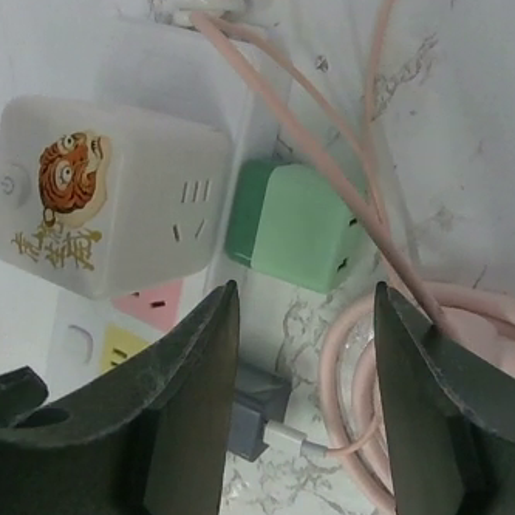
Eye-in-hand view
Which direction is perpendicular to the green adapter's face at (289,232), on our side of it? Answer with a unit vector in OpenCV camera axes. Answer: x=-0.41, y=0.15, z=-0.90
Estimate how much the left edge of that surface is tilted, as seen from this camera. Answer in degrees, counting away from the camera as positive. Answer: 22
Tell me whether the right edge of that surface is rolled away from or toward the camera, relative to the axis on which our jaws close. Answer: Toward the camera.
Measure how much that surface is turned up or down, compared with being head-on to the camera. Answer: 7 degrees down.
